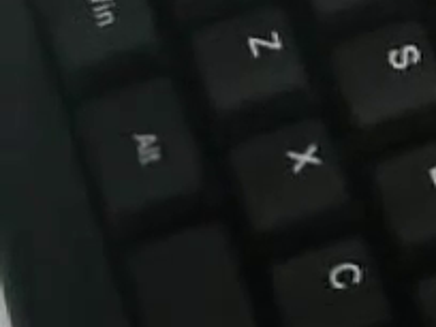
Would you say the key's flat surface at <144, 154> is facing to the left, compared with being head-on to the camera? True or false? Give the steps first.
Normal (right, down, forward): [-0.40, -0.27, -0.88]
Result: True.

